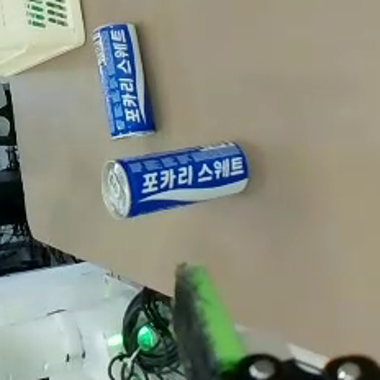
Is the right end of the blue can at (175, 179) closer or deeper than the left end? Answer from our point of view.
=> deeper
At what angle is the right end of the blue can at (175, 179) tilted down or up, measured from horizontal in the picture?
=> 10° up
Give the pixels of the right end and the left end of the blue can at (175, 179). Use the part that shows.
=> (248, 165) and (102, 192)
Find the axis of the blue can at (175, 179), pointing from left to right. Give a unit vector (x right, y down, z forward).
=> (0.88, -0.16, 0.44)
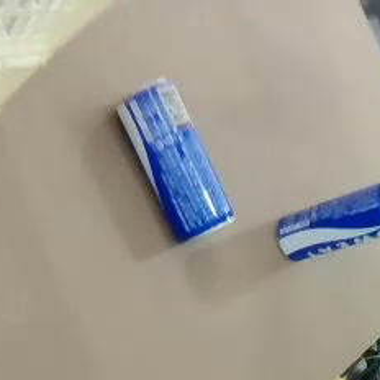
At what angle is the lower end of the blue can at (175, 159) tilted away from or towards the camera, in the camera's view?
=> 6° towards the camera
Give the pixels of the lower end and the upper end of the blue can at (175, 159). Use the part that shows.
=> (207, 231) and (143, 87)
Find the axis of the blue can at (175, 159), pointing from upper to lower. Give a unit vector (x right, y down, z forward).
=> (0.41, 0.91, -0.04)
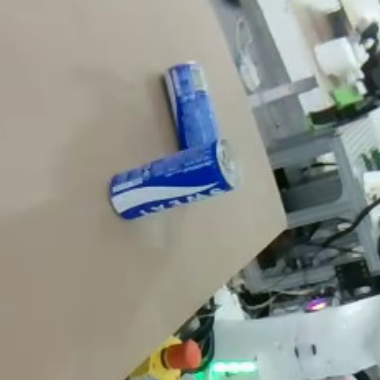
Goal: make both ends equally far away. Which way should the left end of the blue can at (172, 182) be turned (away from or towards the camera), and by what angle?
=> turn it 28° towards the camera
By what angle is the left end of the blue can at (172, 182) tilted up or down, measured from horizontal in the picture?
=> 17° down
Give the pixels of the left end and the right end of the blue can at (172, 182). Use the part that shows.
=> (111, 202) and (235, 164)
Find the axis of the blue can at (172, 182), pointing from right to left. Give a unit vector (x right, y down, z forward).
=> (-0.86, 0.25, 0.44)
